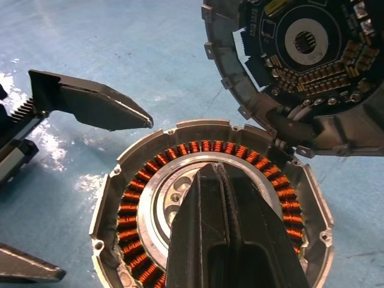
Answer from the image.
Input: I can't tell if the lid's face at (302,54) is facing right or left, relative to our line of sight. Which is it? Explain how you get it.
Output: Normal (right, down, forward): (-0.76, 0.48, -0.43)
Result: Left.
